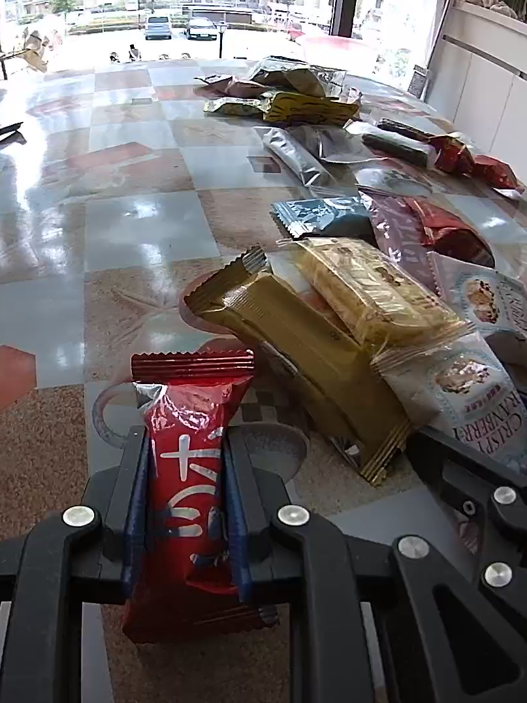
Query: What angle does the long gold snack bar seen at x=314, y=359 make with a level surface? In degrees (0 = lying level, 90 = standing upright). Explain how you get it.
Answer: Ends: lower x=404, y=459; upper x=218, y=262
Axis, upper to lower (right, down, forward): (0.68, 0.72, -0.14)
Up: (0.16, -0.60, -0.78)
Result: 12 degrees.
